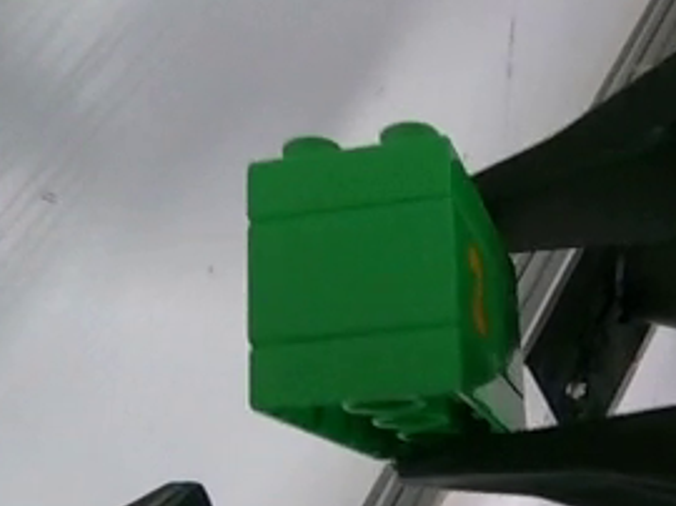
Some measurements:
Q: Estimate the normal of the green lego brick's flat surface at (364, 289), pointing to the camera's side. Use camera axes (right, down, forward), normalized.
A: (-0.33, -0.30, -0.89)
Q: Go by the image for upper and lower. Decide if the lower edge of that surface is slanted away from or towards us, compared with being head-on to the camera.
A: towards
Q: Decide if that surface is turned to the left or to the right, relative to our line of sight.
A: left
